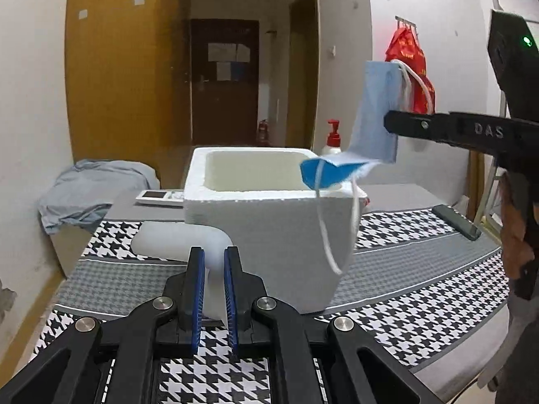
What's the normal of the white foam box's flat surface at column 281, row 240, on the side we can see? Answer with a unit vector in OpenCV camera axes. x=0.21, y=0.44, z=-0.87
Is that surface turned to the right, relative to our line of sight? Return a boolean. true
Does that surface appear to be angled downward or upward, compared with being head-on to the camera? downward
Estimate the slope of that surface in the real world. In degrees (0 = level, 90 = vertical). 89 deg
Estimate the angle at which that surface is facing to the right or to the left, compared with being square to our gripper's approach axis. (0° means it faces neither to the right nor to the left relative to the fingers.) 0 deg
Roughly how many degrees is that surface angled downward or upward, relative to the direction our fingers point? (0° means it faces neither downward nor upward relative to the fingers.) downward by 8 deg
